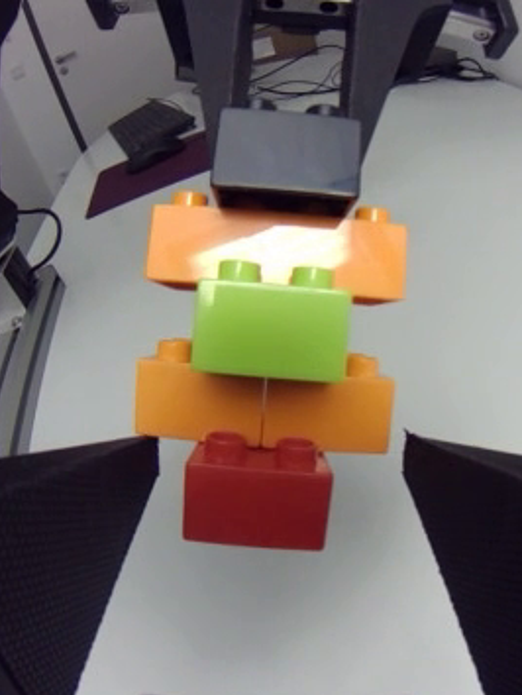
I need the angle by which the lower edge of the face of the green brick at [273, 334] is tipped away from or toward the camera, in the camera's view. Away from the camera by 4 deg.
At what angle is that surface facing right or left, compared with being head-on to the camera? 0 deg.
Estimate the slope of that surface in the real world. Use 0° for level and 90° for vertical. 52 deg.
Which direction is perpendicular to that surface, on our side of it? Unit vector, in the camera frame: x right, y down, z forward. x=-0.02, y=0.10, z=-0.99
